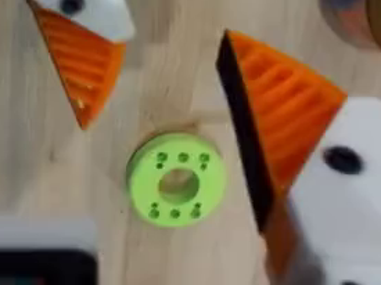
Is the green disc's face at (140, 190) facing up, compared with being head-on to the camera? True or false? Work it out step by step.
Normal (right, down, forward): [0.30, 0.44, -0.84]
Result: False.

